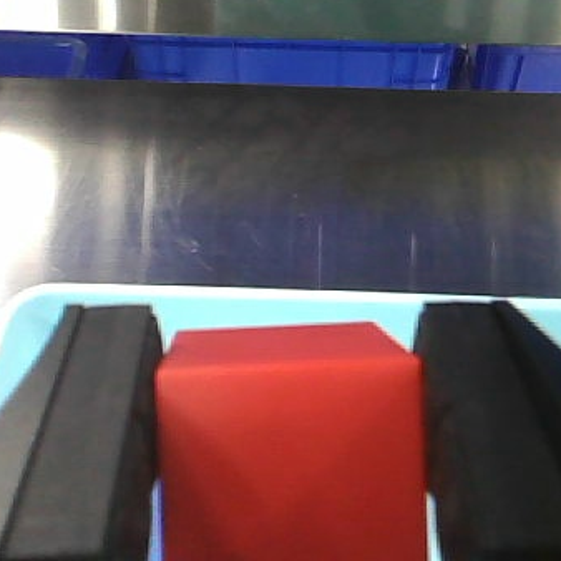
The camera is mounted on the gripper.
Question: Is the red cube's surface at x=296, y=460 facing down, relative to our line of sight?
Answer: yes

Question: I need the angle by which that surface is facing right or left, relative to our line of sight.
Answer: right by 3 deg

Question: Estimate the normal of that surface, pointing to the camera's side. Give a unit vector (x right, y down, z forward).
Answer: (0.03, 0.17, -0.98)

